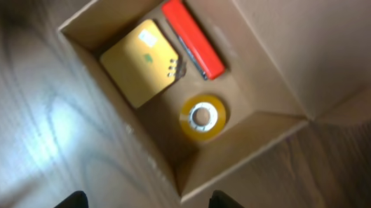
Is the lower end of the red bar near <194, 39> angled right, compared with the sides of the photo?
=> yes
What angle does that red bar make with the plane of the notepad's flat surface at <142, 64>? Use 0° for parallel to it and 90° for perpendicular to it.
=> 5 degrees
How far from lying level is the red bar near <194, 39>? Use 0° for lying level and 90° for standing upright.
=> 7 degrees
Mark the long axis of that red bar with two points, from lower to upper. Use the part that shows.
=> <219, 75> and <167, 1>
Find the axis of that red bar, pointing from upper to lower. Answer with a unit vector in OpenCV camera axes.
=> x=0.57, y=0.82, z=-0.03
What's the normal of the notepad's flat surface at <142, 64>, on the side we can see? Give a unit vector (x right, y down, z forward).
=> x=0.08, y=0.01, z=-1.00
